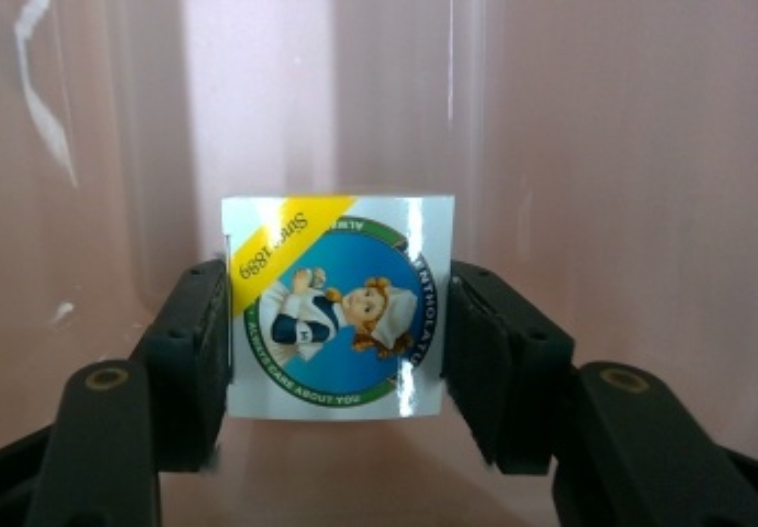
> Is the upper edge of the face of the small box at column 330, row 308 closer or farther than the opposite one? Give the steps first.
Normal (right, down, forward): (0.15, 0.09, -0.98)
Result: closer
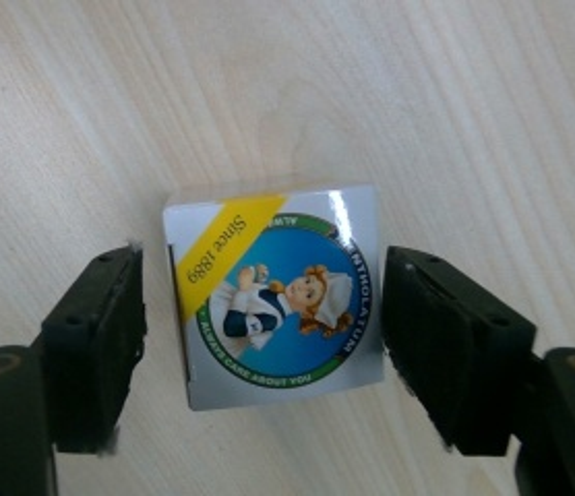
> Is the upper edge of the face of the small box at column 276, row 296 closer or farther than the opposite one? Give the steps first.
Normal (right, down, forward): (0.20, 0.15, -0.97)
Result: closer
